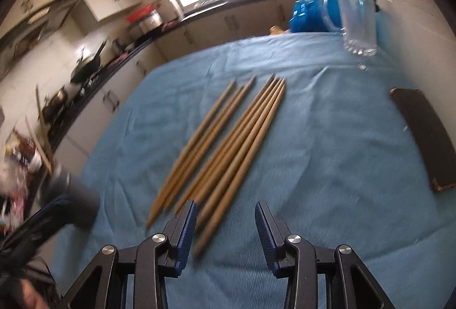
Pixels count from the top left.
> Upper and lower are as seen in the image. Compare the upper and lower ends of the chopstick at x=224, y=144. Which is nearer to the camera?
Lower.
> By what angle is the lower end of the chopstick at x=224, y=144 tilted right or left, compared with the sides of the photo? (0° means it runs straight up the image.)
36 deg left.
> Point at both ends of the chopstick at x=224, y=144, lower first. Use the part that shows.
x=175, y=214 and x=275, y=75
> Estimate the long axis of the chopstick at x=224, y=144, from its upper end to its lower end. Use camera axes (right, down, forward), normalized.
[-0.54, 0.77, -0.34]
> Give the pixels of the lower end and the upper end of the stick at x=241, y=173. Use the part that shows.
x=194, y=257 and x=285, y=86
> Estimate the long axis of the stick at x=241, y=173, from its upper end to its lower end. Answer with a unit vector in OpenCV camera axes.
[-0.47, 0.79, -0.39]
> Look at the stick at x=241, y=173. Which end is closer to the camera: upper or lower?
Lower.
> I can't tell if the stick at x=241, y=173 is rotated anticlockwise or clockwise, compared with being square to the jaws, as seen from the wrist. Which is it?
Clockwise.
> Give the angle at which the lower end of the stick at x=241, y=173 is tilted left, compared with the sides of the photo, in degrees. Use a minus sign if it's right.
28
